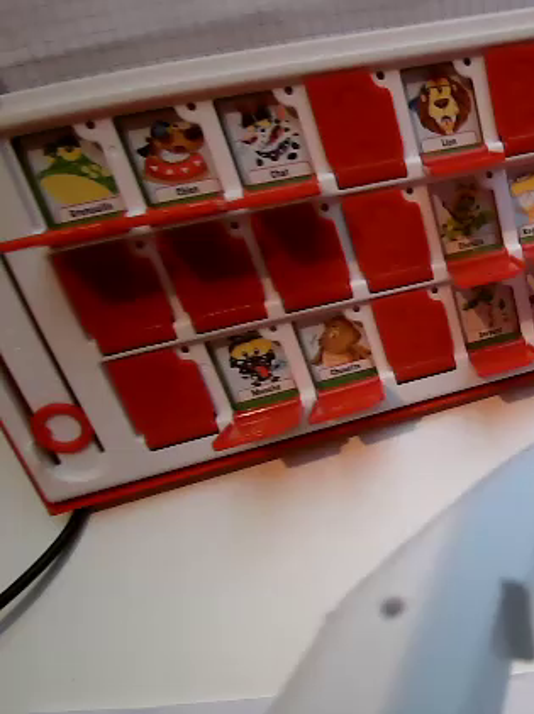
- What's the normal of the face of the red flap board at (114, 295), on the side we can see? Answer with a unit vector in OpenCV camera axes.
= x=-0.12, y=0.29, z=-0.95
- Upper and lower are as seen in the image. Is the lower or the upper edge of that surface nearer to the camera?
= The upper edge
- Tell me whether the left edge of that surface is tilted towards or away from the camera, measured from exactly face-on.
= Away from the camera
